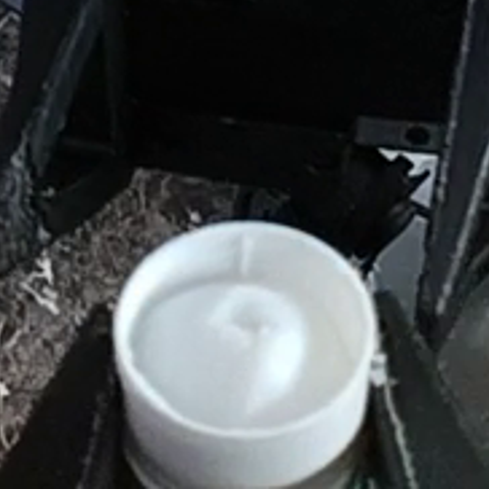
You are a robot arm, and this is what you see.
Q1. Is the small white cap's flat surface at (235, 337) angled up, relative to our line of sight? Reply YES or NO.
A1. YES

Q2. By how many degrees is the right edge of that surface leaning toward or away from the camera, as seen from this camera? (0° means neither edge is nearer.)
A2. away from the camera by 3°

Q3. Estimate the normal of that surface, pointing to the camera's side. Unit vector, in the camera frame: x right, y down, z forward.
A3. [0.05, -0.46, -0.88]

